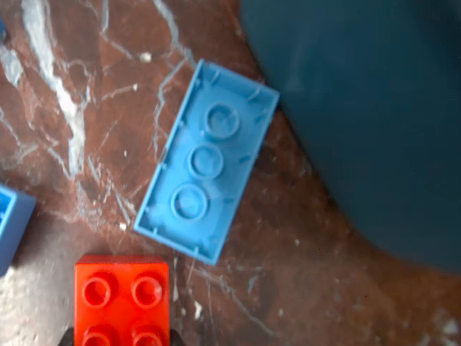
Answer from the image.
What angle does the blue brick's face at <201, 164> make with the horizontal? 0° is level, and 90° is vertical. 4°.
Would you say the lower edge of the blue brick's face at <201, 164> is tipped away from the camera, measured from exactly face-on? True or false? False.
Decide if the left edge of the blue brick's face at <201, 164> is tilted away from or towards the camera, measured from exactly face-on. Towards the camera.
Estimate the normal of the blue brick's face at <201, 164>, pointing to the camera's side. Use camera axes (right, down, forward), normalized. x=0.36, y=-0.20, z=-0.91
